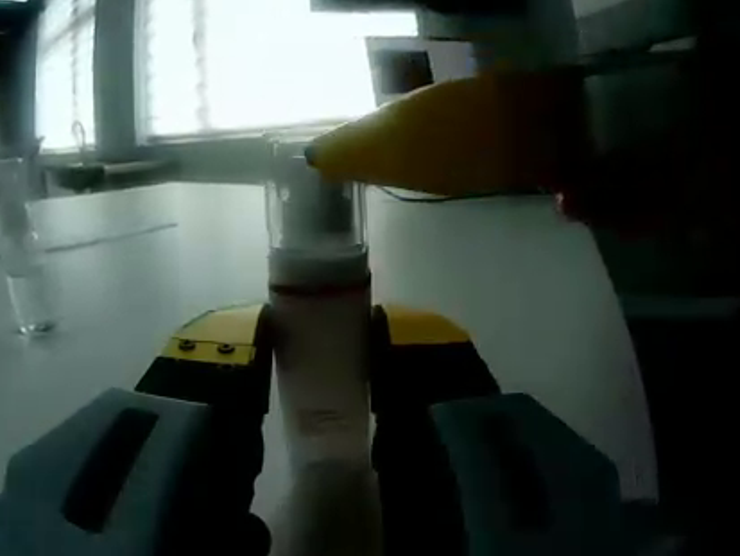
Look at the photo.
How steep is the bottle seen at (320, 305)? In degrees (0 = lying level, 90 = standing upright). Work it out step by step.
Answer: Ends: upper (311, 136); lower (327, 469)
Axis, lower to upper (right, down, forward): x=-0.05, y=-0.97, z=-0.24
Up: x=-0.04, y=-0.93, z=-0.37
Result: 82°
